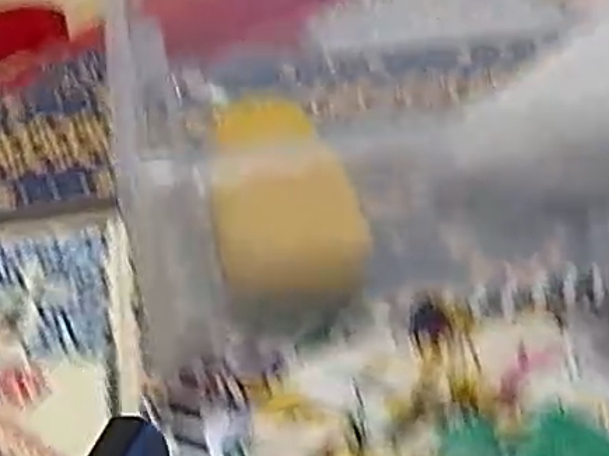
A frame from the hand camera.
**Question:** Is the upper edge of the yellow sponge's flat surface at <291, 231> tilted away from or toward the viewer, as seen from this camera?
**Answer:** Toward.

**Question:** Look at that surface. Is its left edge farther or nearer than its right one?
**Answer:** Nearer.

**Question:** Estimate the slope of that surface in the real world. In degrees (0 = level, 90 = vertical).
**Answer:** 85 deg.

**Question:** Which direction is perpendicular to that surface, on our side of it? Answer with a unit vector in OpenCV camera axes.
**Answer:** [0.25, 0.73, -0.63]

